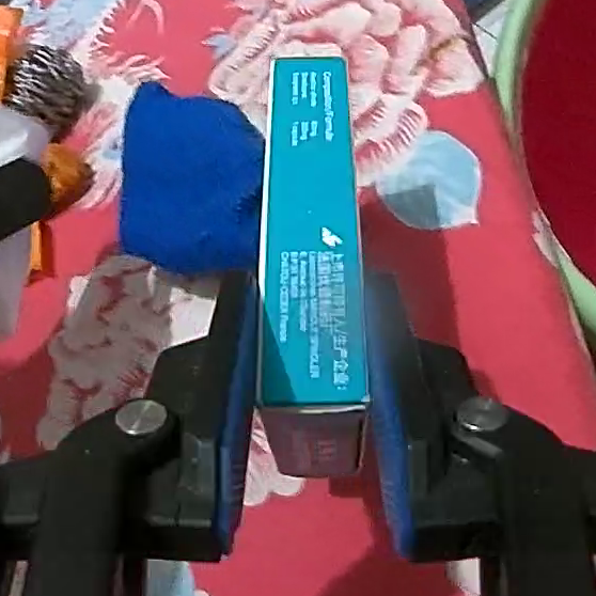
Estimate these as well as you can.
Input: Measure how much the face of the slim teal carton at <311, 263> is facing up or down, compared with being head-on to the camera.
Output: up by 34 degrees
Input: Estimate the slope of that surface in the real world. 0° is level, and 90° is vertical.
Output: 23 degrees
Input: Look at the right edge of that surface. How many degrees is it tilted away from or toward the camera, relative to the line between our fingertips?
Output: toward the camera by 4 degrees
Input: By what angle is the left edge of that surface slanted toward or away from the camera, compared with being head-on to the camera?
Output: away from the camera by 4 degrees
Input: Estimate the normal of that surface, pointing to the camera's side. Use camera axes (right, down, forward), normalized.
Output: x=-0.08, y=-0.52, z=-0.85
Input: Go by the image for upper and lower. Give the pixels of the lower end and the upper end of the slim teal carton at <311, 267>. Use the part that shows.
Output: <318, 477> and <304, 56>
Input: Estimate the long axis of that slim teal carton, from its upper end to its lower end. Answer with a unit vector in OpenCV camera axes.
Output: x=0.02, y=0.86, z=-0.50
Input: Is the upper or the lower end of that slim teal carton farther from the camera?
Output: the upper end
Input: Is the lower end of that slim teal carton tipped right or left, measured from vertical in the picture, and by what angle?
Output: right by 2 degrees
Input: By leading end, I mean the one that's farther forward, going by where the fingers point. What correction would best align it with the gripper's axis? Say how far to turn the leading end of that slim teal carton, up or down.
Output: turn it down by 30 degrees
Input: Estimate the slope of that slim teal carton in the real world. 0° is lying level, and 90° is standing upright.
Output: 2 degrees
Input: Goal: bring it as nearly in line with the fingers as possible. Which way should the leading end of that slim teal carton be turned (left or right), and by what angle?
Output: turn it right by 2 degrees
